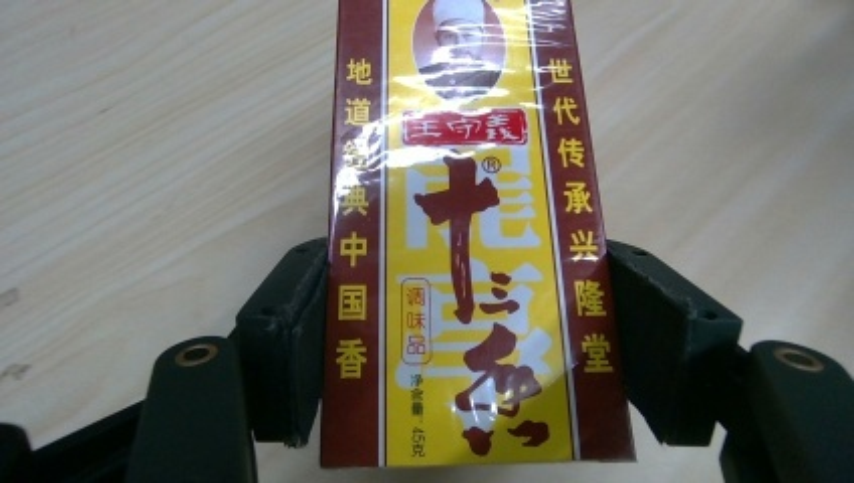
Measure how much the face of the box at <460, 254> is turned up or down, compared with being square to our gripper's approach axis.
35 deg up

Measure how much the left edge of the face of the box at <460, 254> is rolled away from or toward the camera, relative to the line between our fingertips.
2 deg toward the camera

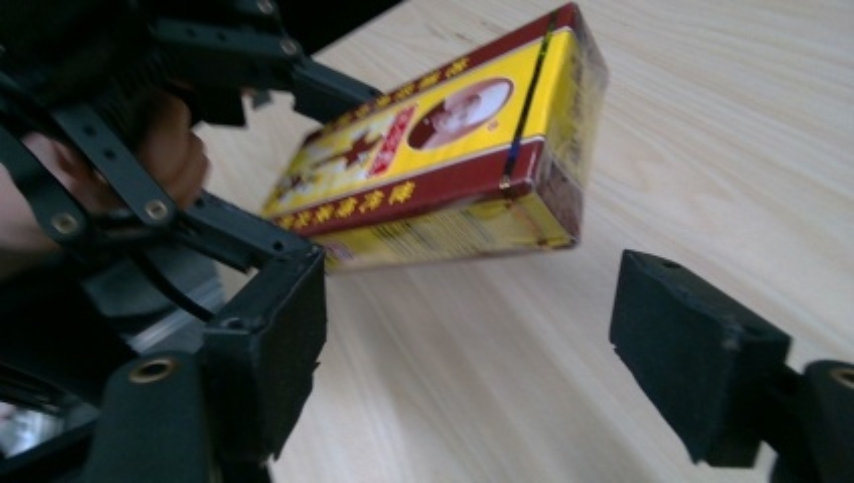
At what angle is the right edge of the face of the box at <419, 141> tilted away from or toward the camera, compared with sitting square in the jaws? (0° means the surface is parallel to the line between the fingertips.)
37 deg toward the camera

